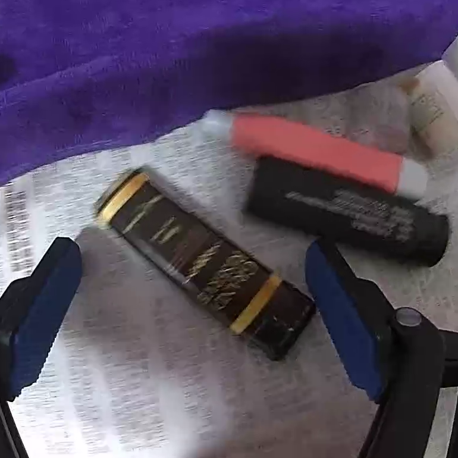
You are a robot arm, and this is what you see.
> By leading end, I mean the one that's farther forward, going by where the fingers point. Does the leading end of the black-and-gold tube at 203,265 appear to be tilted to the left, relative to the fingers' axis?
Yep.
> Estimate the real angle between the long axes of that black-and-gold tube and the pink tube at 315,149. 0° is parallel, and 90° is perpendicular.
22°.
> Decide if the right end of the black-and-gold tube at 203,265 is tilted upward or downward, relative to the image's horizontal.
Down.
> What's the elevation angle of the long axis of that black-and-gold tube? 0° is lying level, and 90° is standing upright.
1°.
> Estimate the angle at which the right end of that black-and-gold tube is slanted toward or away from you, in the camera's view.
2° toward.
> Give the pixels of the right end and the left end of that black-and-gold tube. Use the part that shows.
299,338 and 111,187
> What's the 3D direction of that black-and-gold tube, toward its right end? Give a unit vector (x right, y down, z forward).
(0.78, 0.62, -0.05)
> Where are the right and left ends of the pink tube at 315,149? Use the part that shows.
427,182 and 201,118
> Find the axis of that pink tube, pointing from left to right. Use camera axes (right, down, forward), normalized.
(0.96, 0.28, -0.02)
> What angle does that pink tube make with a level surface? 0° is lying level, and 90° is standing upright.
3°.
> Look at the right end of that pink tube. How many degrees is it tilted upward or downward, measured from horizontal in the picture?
16° down.
